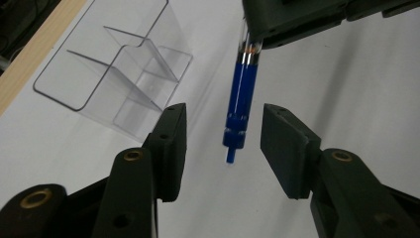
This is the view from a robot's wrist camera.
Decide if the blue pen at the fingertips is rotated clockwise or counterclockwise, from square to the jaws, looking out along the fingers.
CW
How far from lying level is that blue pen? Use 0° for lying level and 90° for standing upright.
24 degrees
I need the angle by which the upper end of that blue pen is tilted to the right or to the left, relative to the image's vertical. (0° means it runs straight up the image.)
right by 10 degrees
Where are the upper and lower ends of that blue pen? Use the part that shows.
(x=254, y=19) and (x=228, y=163)
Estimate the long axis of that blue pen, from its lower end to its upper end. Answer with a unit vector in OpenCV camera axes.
[0.16, -0.98, -0.13]
